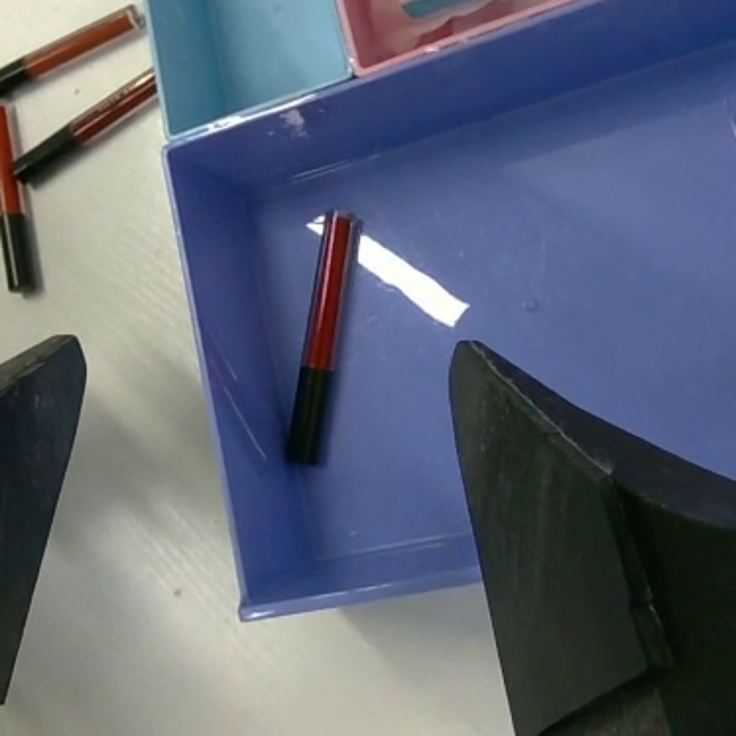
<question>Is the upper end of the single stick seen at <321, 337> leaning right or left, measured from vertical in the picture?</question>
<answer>right</answer>
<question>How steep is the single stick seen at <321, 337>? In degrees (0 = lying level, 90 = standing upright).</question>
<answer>3 deg</answer>
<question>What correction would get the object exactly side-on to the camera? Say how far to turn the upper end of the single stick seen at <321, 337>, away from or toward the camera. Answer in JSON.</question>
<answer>{"turn": "toward", "degrees": 5}</answer>
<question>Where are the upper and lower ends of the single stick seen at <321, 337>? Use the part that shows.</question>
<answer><341, 213> and <300, 464></answer>
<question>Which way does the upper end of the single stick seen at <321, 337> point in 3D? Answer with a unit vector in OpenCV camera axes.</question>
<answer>x=0.16, y=-0.99, z=0.06</answer>
